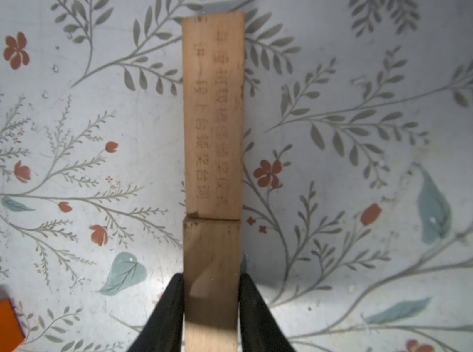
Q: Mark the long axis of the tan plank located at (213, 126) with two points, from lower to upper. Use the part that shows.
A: (215, 220) and (209, 13)
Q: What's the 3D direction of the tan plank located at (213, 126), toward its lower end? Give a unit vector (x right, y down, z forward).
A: x=0.02, y=0.99, z=0.14
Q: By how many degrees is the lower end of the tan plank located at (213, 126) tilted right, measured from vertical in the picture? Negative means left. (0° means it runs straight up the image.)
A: 2
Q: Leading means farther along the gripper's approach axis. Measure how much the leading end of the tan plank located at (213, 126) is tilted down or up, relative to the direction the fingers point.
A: Up by 71°.
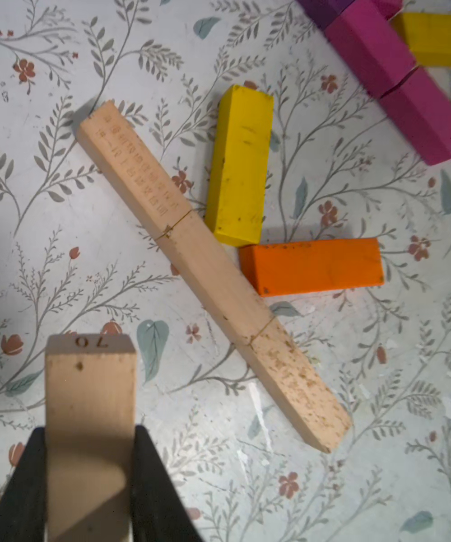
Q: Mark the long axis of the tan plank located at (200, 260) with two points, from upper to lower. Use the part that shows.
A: (90, 113) and (339, 447)
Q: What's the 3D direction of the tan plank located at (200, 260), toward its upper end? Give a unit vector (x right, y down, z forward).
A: x=-0.56, y=-0.78, z=-0.28
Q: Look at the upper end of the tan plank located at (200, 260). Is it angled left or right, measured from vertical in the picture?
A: Left.
